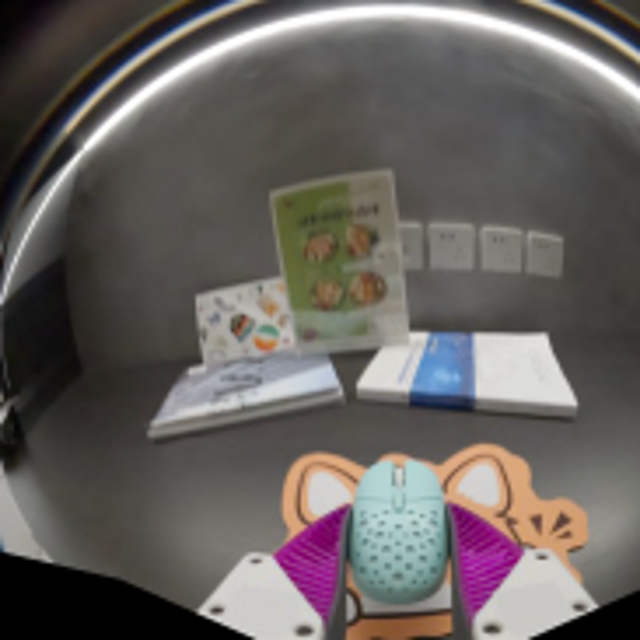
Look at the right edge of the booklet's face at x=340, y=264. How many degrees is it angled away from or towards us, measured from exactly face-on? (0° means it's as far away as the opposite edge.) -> 9° towards us.
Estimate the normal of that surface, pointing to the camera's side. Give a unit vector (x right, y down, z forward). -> x=-0.21, y=0.26, z=-0.94
